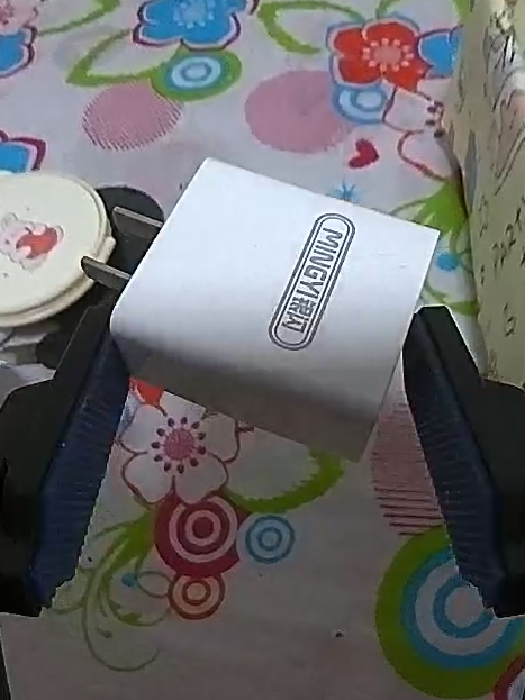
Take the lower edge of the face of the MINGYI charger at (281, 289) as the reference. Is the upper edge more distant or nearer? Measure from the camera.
More distant.
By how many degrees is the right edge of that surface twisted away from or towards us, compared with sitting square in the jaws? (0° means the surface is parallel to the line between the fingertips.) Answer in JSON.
{"direction": "towards", "degrees": 2}
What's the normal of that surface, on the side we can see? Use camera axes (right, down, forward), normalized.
x=-0.03, y=-0.40, z=-0.92
